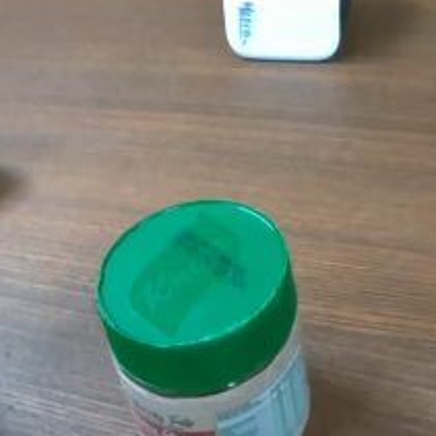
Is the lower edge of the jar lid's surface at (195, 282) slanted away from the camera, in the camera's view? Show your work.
Normal (right, down, forward): (-0.14, -0.72, -0.67)
Result: nope
